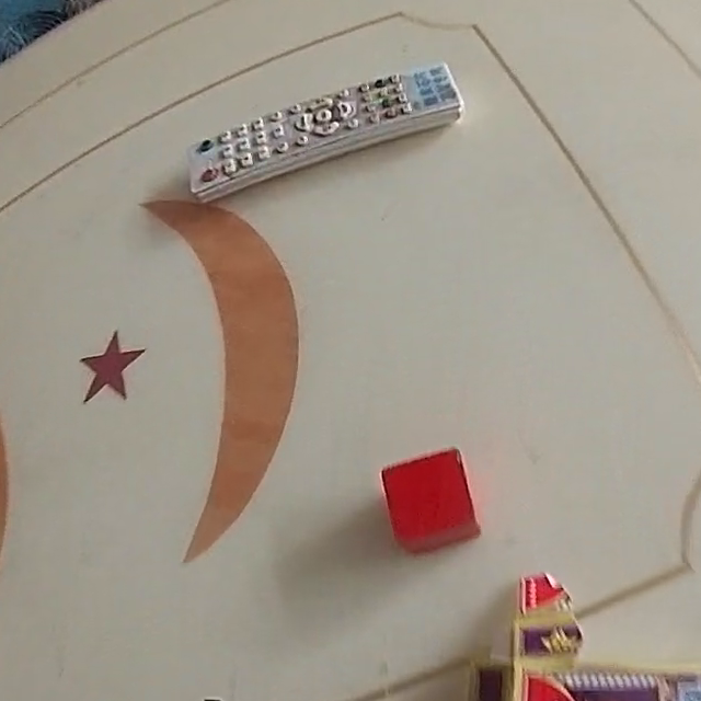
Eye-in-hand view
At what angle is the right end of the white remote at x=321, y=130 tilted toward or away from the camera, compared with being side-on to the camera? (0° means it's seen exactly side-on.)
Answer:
2° toward the camera
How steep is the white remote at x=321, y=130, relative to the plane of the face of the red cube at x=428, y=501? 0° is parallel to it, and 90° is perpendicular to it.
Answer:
0°
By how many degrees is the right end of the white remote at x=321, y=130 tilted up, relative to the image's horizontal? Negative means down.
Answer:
20
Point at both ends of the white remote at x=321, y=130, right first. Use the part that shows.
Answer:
x=458, y=88 and x=188, y=184
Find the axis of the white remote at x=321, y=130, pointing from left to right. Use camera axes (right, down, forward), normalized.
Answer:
(0.94, -0.33, -0.10)
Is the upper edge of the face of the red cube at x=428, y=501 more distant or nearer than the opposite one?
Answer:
more distant
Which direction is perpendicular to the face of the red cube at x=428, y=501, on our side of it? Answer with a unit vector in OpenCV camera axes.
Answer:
(-0.24, -0.39, -0.89)
